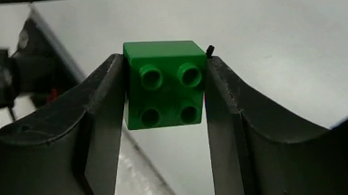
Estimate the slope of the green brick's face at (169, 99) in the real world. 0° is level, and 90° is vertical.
52°

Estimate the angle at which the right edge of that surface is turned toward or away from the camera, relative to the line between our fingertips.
10° away

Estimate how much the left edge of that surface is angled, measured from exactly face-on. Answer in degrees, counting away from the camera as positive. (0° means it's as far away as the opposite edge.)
-11

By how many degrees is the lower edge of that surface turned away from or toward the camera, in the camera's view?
30° away

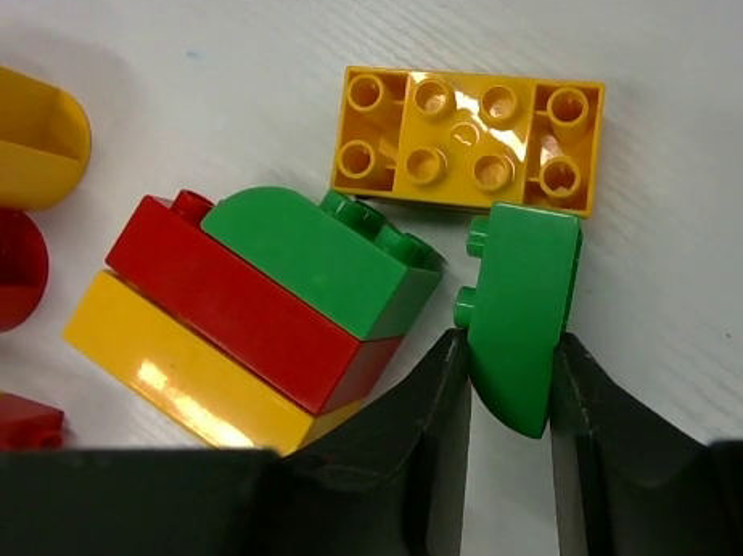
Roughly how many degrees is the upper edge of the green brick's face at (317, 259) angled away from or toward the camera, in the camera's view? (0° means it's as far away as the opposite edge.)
4° away

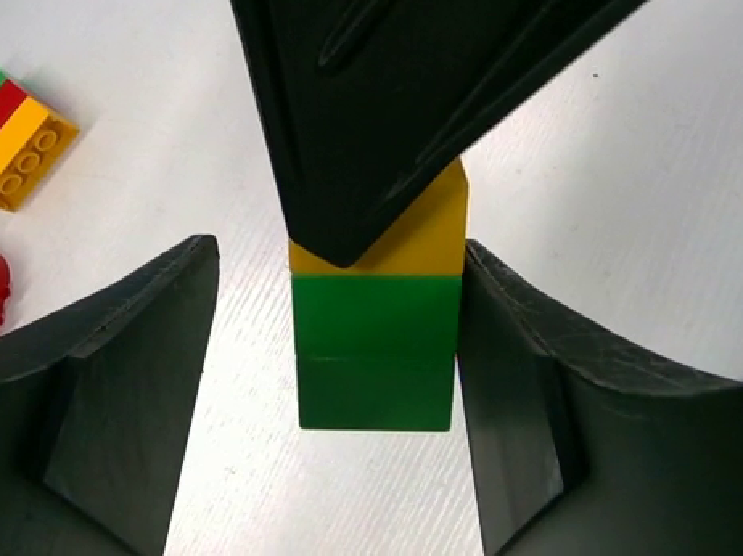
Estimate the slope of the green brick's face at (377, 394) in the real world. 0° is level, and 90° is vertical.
40°

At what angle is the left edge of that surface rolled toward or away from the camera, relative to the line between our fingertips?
1° away

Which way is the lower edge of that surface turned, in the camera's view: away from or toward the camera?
Away

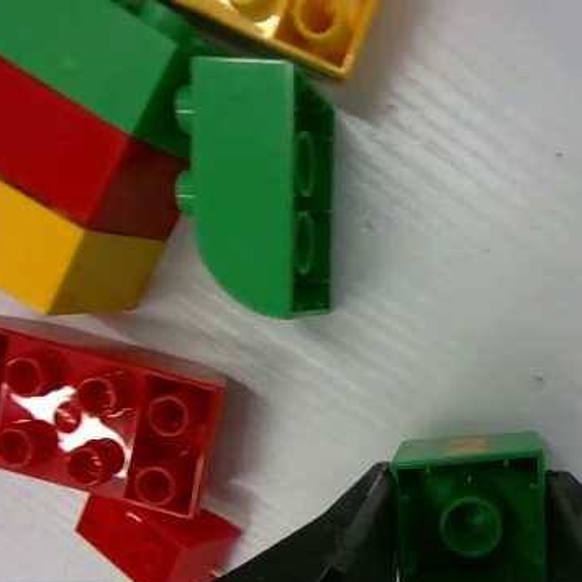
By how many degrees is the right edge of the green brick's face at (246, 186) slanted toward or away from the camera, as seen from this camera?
19° toward

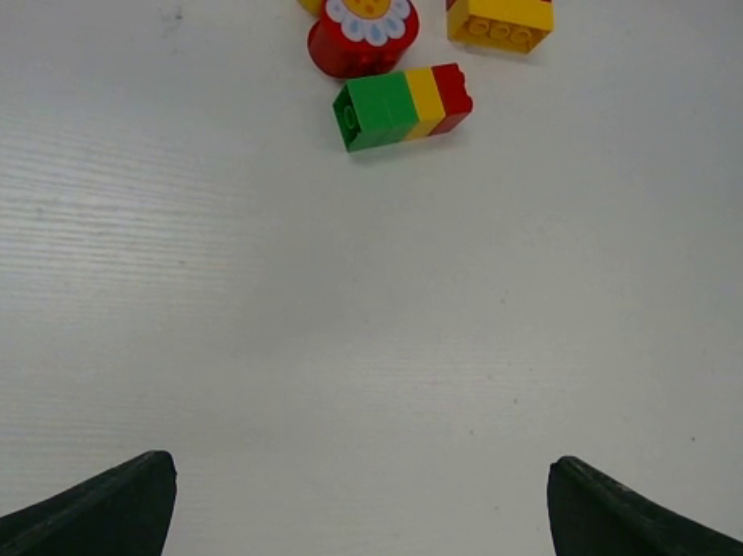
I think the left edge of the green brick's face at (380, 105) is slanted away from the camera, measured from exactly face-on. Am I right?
No

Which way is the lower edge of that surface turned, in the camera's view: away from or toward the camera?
Toward

